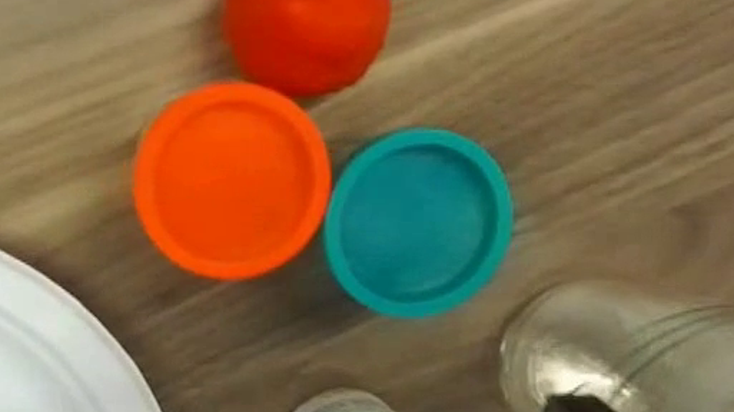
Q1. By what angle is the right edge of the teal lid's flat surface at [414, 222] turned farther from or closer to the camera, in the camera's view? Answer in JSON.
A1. {"direction": "farther", "degrees": 23}

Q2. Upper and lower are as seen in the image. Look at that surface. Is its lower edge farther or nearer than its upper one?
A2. farther

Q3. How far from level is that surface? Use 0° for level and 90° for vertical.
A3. 2°

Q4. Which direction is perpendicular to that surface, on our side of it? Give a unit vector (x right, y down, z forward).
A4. (0.34, 0.21, -0.92)

